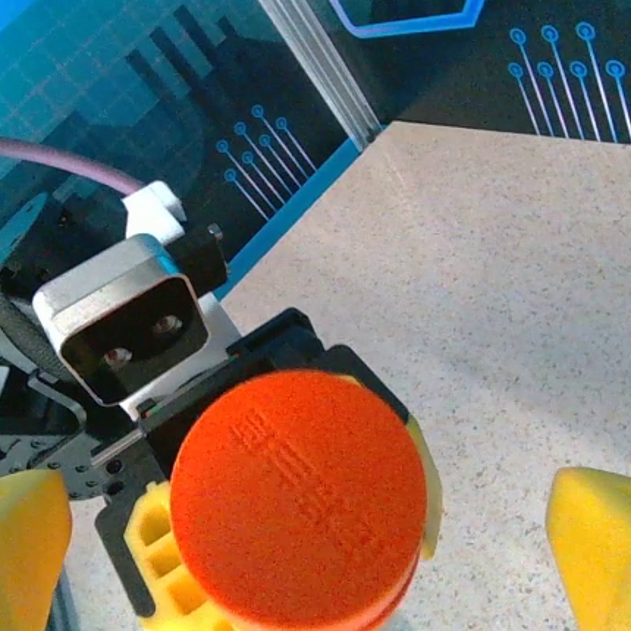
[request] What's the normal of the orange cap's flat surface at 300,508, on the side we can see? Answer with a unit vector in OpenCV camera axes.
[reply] [-0.03, -0.53, -0.85]
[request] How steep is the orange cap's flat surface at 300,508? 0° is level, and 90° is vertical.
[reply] 32°
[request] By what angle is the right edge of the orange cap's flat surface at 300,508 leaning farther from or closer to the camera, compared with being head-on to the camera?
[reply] closer to the camera by 3°
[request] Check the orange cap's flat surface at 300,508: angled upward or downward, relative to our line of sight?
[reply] upward
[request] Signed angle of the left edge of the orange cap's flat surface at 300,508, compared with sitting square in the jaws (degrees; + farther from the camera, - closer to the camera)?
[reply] 3
